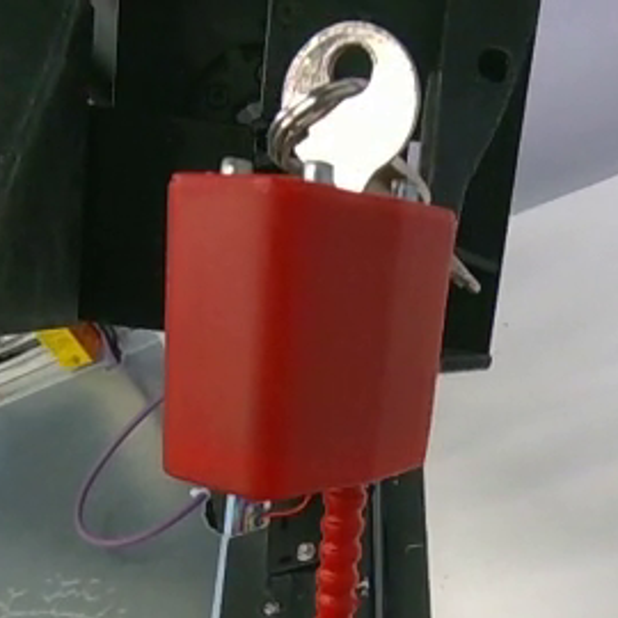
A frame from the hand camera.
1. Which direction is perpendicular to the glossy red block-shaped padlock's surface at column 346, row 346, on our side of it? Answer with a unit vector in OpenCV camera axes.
(0.61, 0.14, -0.78)
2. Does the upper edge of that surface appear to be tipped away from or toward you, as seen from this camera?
Toward
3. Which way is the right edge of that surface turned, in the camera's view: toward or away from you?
Away
